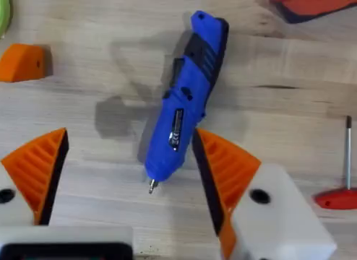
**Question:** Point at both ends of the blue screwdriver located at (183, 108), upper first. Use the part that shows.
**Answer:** (218, 16) and (150, 193)

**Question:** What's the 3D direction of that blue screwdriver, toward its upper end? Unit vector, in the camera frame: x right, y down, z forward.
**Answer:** [0.35, -0.93, -0.14]

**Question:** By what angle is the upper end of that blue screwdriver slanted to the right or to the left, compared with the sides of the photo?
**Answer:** Right by 21 degrees

